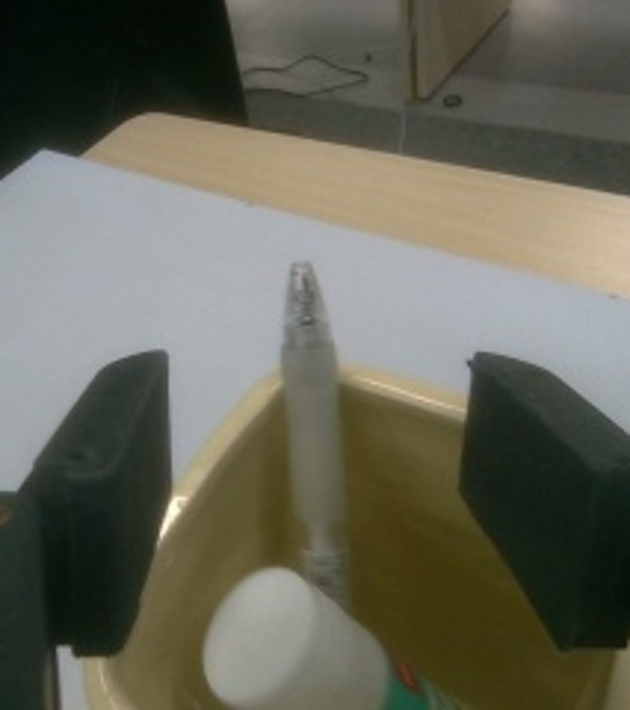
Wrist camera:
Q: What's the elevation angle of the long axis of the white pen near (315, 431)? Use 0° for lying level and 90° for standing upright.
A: 61 deg
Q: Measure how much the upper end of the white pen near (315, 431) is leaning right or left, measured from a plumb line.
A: 9 deg right
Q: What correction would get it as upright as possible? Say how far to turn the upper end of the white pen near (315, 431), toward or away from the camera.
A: turn it 28 deg toward the camera
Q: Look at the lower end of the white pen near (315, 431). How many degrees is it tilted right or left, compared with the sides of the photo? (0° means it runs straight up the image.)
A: 5 deg right
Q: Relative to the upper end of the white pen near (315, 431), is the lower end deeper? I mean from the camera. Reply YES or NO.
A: YES
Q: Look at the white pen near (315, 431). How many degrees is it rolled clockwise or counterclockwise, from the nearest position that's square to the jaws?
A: 7 deg counterclockwise
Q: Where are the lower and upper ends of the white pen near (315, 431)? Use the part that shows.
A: (330, 609) and (300, 264)
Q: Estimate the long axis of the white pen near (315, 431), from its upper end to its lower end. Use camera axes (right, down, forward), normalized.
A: [0.08, 0.94, 0.33]
